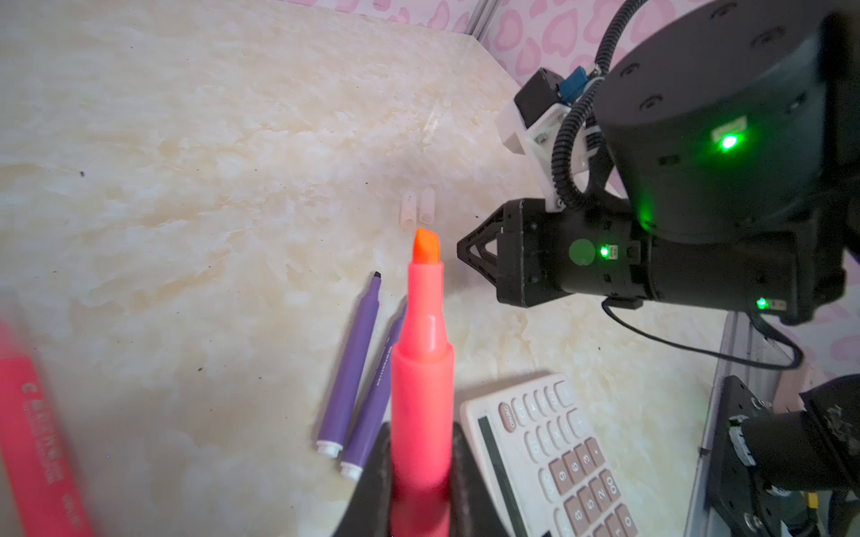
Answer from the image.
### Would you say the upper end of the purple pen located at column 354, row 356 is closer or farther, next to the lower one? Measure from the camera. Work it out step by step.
Ends: upper column 376, row 271; lower column 327, row 457
Axis, lower to upper (right, down, forward): x=0.11, y=-0.78, z=0.62
Result: Farther.

